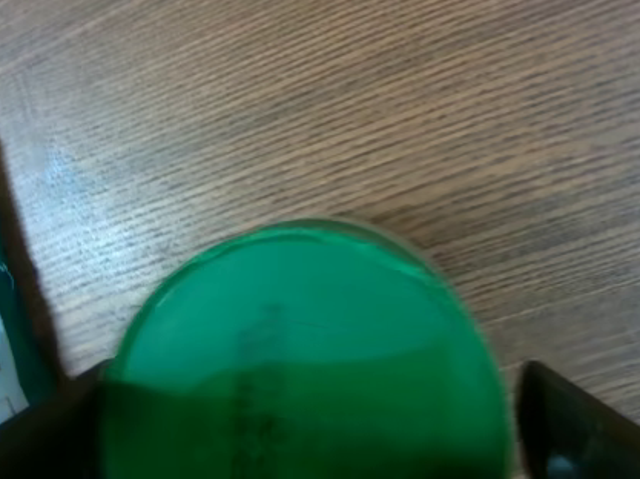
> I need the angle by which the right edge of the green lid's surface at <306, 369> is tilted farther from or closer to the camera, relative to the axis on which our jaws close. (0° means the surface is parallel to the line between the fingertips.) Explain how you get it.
Normal (right, down, forward): (-0.11, 0.07, -0.99)
Line between the fingertips: (1.00, 0.01, -0.01)
Result: Closer to the camera by 6°.
